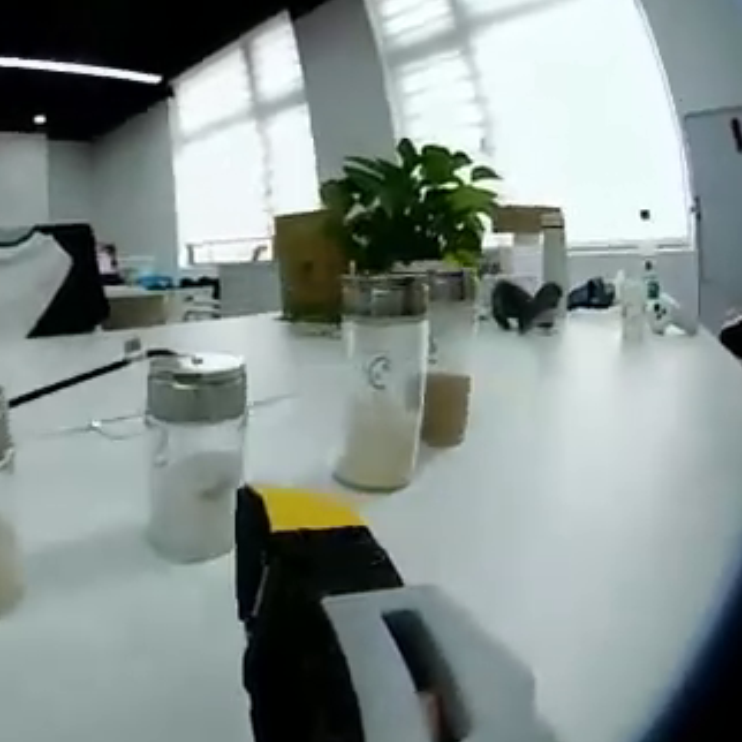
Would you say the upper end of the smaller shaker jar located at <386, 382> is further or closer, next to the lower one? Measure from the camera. Closer.
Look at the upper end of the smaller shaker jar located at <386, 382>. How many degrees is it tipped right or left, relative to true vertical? Left by 3°.
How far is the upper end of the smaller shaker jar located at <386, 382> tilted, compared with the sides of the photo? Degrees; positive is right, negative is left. 3
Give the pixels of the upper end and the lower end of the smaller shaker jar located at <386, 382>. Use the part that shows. <385, 274> and <375, 489>
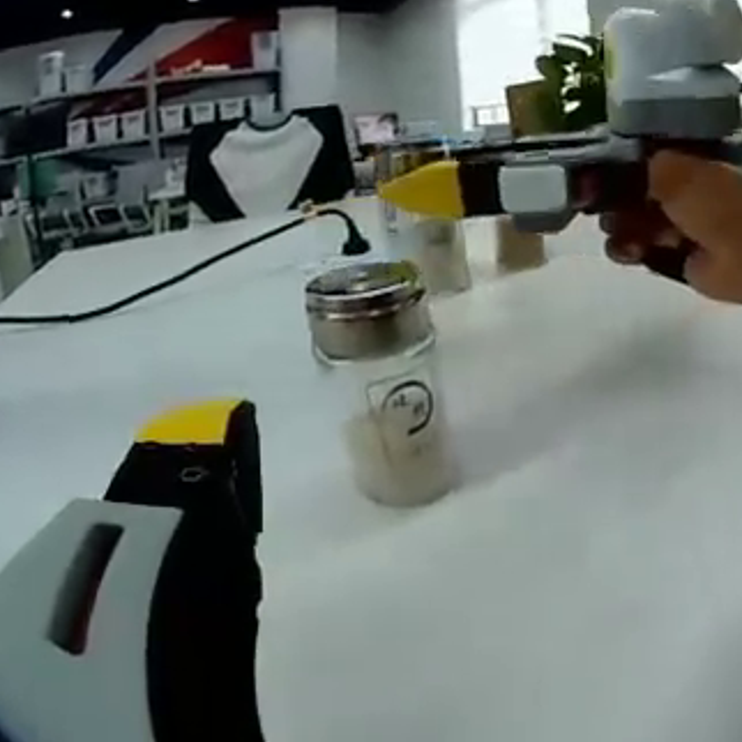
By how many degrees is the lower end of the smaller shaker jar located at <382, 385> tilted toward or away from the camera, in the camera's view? Away by 25°.
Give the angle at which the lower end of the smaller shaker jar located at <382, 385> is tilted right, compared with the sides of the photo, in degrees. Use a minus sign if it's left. 15
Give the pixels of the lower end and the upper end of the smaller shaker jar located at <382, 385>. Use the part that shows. <419, 504> and <354, 264>
